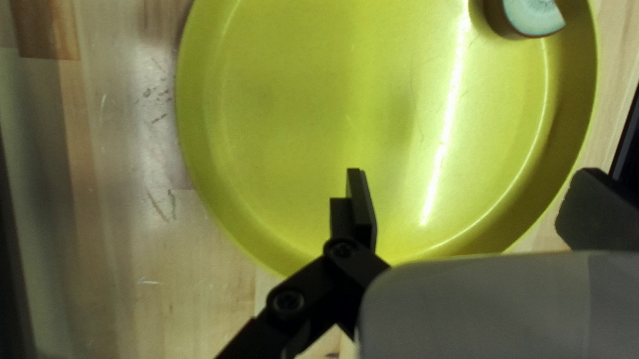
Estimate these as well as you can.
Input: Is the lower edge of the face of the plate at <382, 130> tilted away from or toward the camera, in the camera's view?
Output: Away
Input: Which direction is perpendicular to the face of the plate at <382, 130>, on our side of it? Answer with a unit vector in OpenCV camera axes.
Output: [0.07, 0.30, -0.95]
